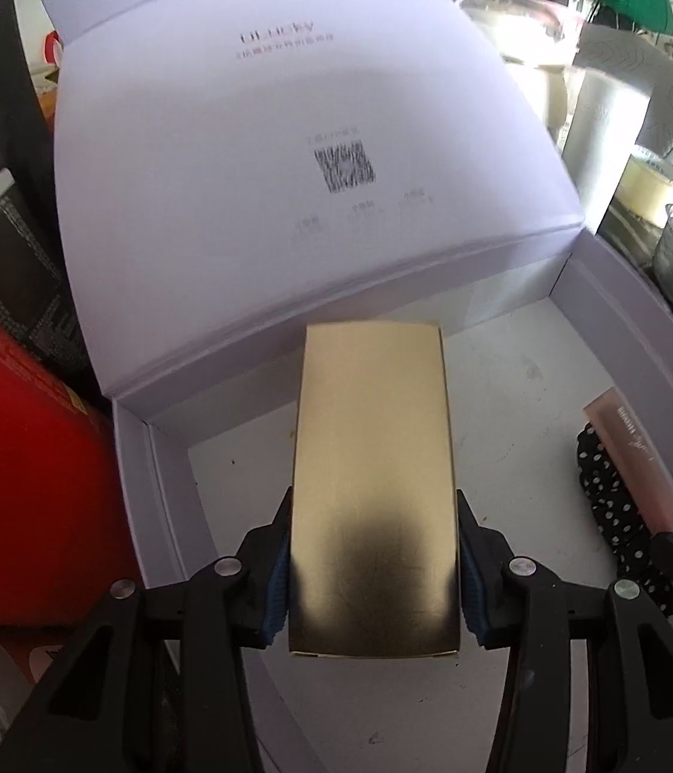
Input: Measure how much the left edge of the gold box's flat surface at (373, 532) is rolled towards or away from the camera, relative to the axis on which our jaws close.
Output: 1° away from the camera
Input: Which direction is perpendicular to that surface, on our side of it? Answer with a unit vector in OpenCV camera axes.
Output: (-0.08, -0.50, -0.86)
